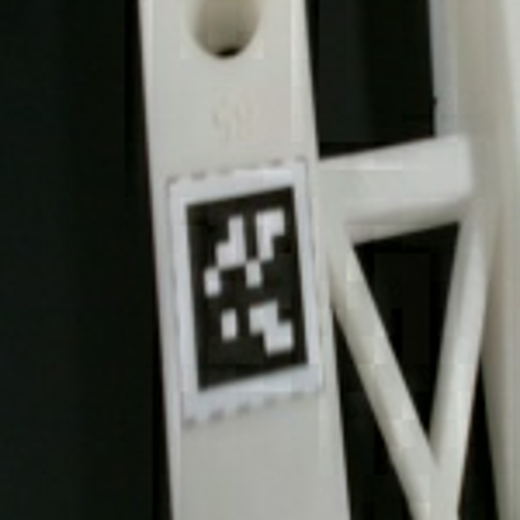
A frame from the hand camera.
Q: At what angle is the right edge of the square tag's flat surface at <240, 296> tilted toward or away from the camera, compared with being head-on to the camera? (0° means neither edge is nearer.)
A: 3 degrees toward the camera
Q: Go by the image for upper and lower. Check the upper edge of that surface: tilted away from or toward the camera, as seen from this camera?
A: Away from the camera
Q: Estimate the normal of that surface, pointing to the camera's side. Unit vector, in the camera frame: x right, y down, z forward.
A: (-0.02, -0.28, -0.96)
